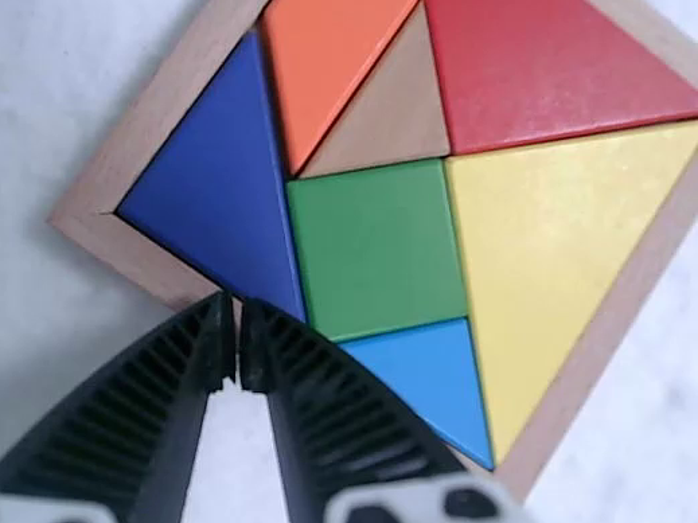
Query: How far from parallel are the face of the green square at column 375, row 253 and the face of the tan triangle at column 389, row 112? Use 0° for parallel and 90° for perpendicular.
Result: 1°
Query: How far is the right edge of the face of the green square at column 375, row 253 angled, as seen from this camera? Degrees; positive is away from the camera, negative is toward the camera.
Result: 14
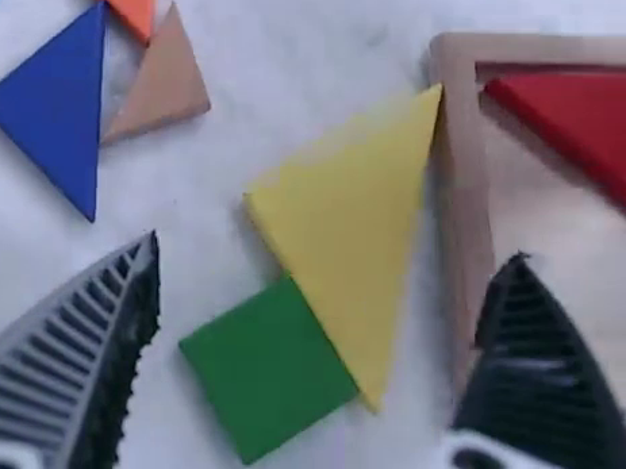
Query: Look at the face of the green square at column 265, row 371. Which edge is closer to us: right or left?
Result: The left edge
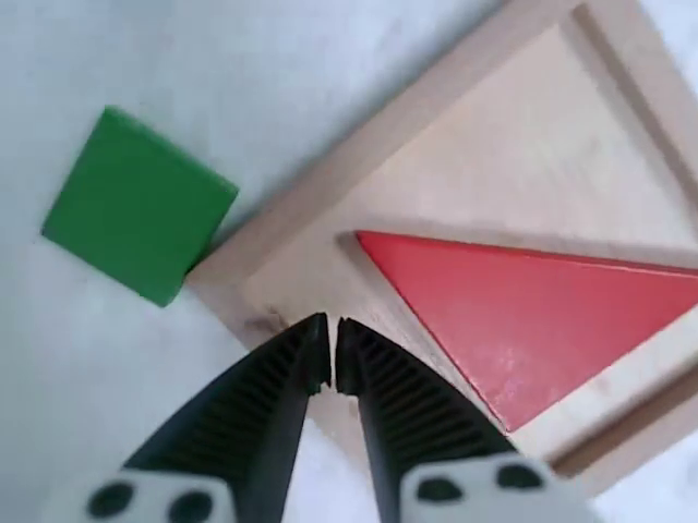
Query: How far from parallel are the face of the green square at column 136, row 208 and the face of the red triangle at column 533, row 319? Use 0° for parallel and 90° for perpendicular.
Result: 2°
